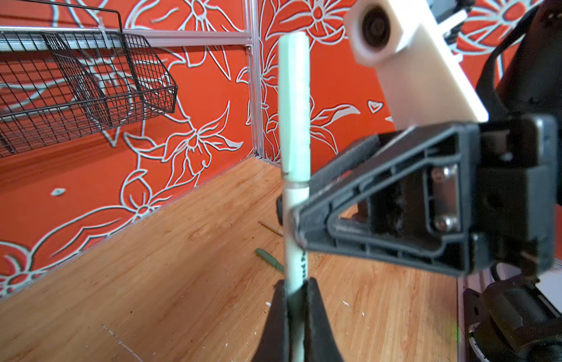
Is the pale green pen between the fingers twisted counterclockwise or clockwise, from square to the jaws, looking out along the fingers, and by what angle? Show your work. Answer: Ends: upper column 294, row 32; lower column 295, row 361
Axis, lower to upper (right, down, forward): [-0.01, -0.98, -0.18]
Fingers: [0.04, -0.48, 0.88]
Result: 0 degrees
